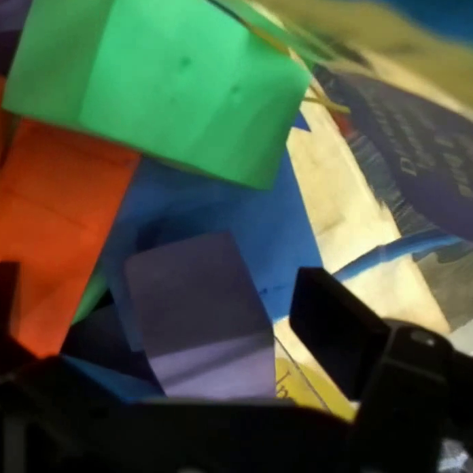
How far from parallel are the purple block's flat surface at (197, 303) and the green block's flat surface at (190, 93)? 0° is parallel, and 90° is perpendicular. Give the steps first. Normal (right, down, forward): x=0.02, y=-0.53, z=-0.85
Other normal: x=0.73, y=0.32, z=-0.60
Result: 69°
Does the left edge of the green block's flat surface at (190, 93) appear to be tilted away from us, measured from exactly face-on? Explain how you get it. Normal (right, down, forward): x=0.73, y=0.32, z=-0.60
Result: no
